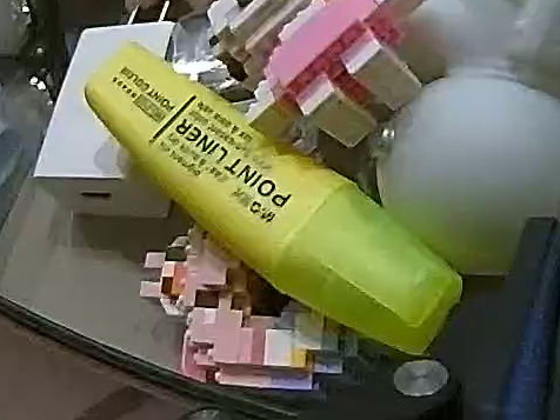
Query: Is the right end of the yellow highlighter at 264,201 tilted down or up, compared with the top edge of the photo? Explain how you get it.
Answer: Ends: right 441,325; left 101,62
Result: Down.
